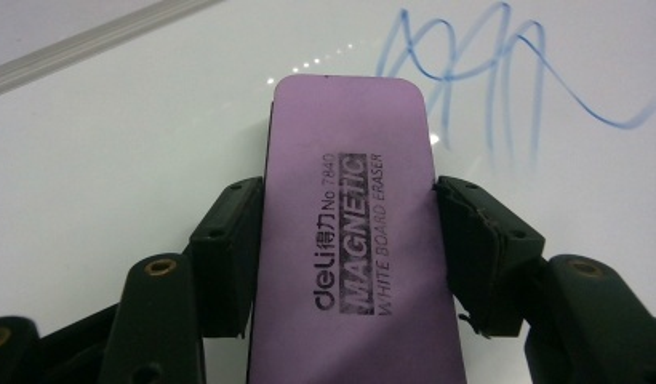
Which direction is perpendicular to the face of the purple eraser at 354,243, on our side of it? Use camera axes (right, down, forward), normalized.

[0.06, -0.43, -0.90]

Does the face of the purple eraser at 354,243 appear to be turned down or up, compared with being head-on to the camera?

Up

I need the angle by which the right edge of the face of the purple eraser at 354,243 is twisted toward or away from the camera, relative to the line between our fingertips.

Away from the camera by 2°

